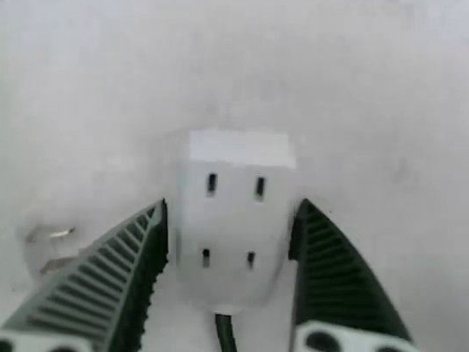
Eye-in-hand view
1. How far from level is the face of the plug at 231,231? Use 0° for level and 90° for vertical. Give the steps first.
Normal (right, down, forward): x=0.02, y=0.43, z=-0.90
Up: x=0.01, y=0.35, z=-0.94
Result: 5°
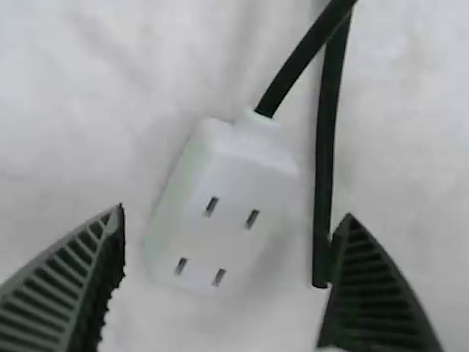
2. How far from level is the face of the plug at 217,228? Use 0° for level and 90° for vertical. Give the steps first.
Normal (right, down, forward): x=0.18, y=0.55, z=-0.82
Up: x=0.12, y=0.45, z=-0.89
Result: 8°
